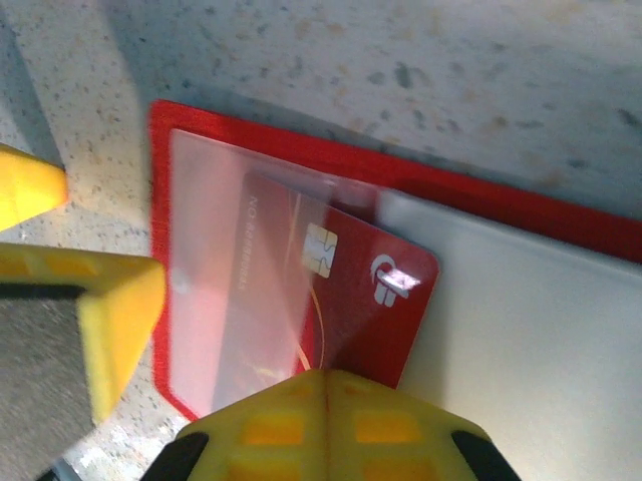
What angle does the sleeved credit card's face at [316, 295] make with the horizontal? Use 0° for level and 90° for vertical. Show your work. Normal (right, down, forward): x=-0.59, y=0.19, z=-0.78
Up: x=-0.57, y=0.19, z=-0.80
Result: 2 deg
